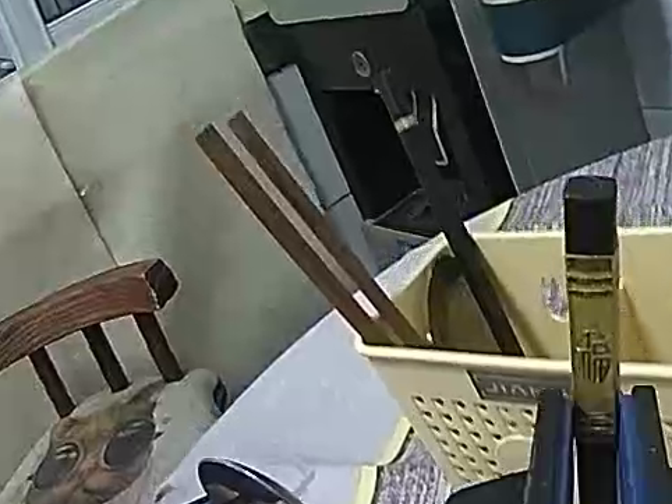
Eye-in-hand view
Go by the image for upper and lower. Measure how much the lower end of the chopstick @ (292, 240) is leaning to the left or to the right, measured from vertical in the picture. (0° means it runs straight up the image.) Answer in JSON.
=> {"direction": "right", "degrees": 40}
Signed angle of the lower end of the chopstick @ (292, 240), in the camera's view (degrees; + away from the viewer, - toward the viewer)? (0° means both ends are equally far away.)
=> 10
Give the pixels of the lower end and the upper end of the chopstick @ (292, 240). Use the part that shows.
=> (385, 349) and (203, 129)
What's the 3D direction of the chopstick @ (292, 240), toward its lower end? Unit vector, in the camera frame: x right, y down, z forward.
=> [0.63, 0.75, 0.21]
